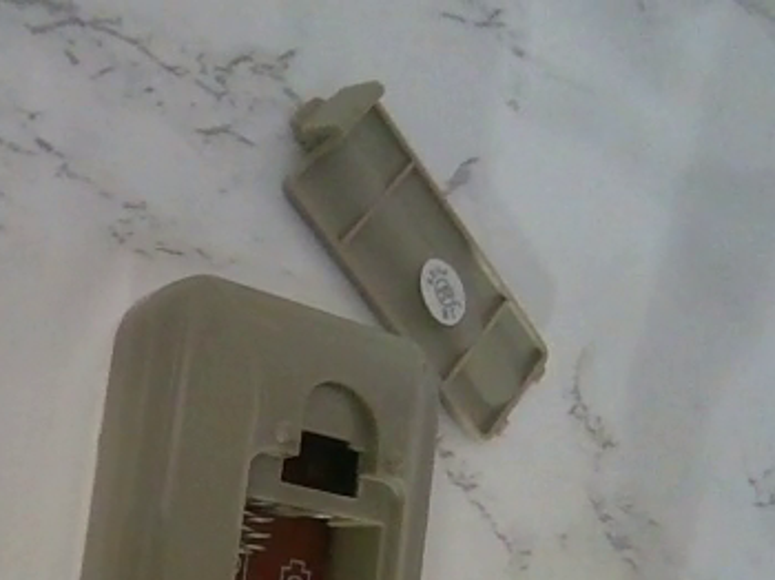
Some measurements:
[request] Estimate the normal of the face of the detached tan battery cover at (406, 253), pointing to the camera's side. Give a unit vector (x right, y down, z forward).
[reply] x=0.68, y=-0.23, z=-0.70
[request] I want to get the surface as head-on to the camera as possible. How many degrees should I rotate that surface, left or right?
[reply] Turn it 45° left
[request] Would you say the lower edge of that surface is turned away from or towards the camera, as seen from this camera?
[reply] Towards
